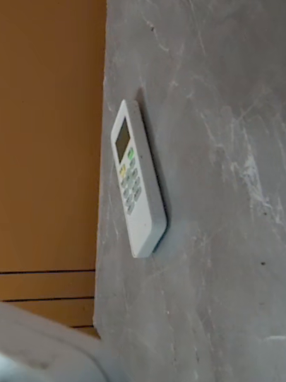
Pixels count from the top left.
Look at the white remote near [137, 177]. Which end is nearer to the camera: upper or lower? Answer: The lower end
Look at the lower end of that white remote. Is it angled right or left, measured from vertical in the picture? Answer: Right
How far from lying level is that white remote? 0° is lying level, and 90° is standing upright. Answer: 0°
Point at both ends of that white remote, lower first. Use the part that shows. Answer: [151, 256] and [123, 100]
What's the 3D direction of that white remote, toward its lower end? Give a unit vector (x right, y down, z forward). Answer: [0.17, 0.86, -0.49]
